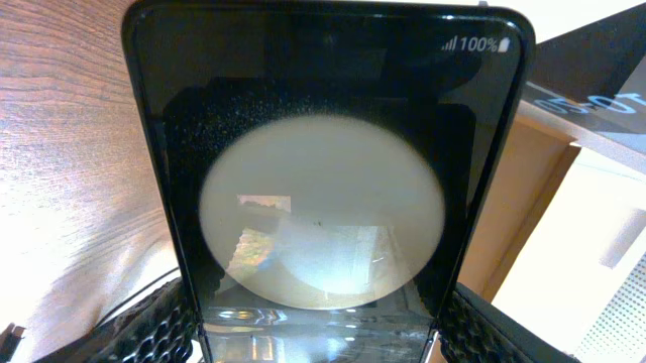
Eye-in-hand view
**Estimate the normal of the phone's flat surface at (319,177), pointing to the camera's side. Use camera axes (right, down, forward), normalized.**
(0.00, 0.47, -0.88)

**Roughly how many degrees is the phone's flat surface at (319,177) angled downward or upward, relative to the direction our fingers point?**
downward by 2 deg

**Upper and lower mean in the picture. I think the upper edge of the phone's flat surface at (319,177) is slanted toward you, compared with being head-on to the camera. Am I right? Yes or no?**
yes

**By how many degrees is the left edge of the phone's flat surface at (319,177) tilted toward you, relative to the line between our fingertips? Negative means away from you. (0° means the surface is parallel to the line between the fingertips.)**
0

